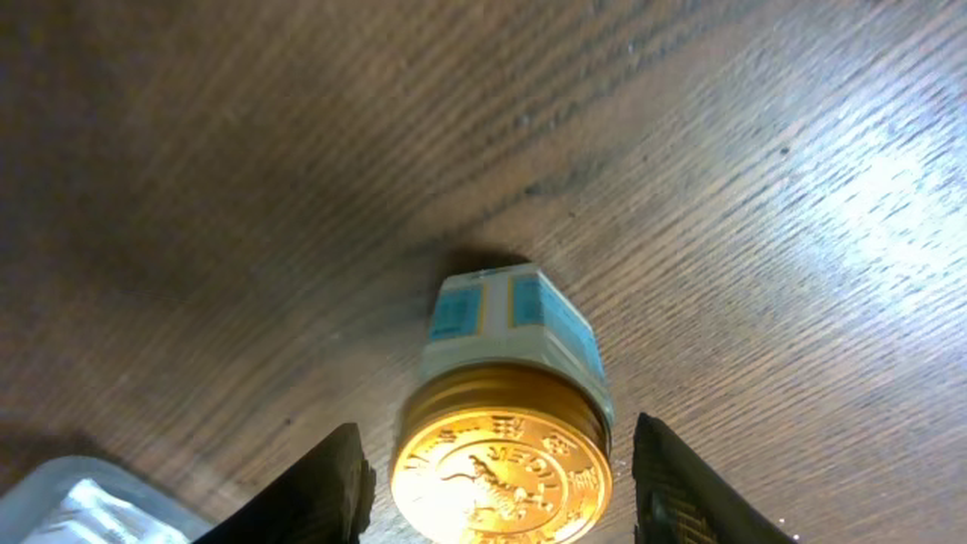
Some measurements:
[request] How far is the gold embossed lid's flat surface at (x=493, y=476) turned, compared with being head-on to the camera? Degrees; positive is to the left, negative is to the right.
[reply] 5
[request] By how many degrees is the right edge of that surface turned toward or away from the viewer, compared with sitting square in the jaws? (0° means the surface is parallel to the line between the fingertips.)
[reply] 4 degrees toward
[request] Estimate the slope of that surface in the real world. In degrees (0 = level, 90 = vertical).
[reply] 5 degrees
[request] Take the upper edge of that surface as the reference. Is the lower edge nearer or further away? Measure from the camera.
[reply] further away
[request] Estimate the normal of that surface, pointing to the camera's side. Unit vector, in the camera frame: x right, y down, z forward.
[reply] [-0.08, 0.35, -0.93]
